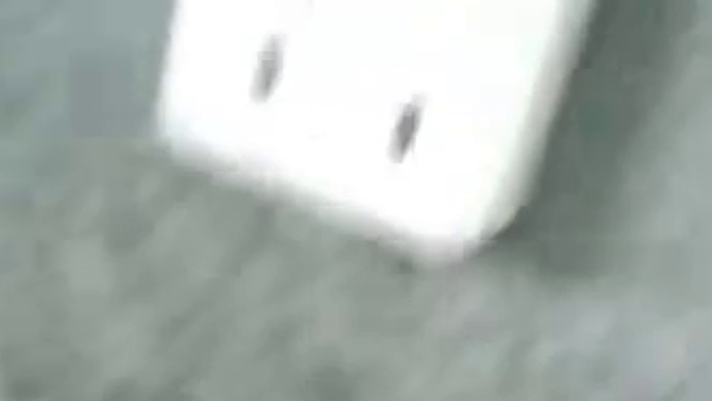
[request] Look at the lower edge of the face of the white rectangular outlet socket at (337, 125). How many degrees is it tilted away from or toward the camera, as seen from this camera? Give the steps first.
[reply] Normal (right, down, forward): x=-0.34, y=0.17, z=-0.93
Result: away from the camera by 7 degrees
